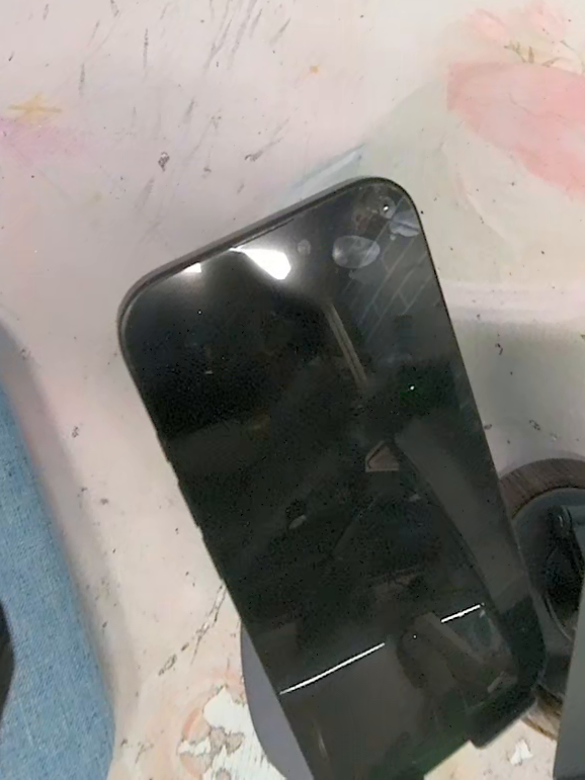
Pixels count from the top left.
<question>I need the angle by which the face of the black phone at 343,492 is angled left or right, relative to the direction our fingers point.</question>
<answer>20° right.</answer>
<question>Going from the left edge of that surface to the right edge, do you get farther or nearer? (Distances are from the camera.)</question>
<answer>Farther.</answer>
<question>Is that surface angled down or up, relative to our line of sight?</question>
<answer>Down.</answer>
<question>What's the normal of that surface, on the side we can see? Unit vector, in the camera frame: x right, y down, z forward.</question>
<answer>(0.28, 0.33, -0.90)</answer>
